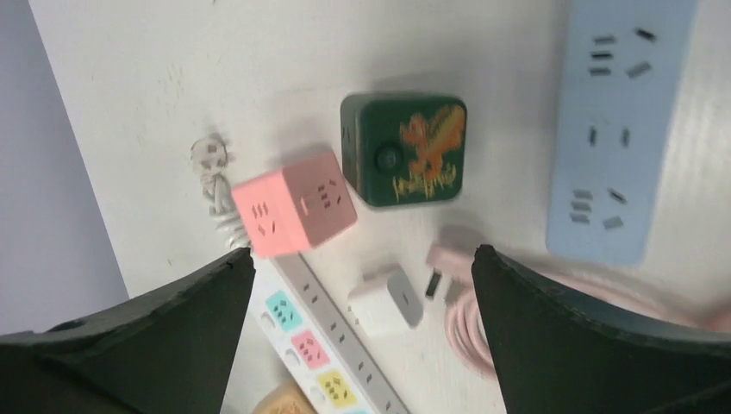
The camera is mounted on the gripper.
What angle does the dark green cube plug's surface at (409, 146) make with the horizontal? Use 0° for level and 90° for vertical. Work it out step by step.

Normal (right, down, forward): [0.21, 0.38, -0.90]
Up: [-0.52, 0.31, -0.80]
Result: 44°

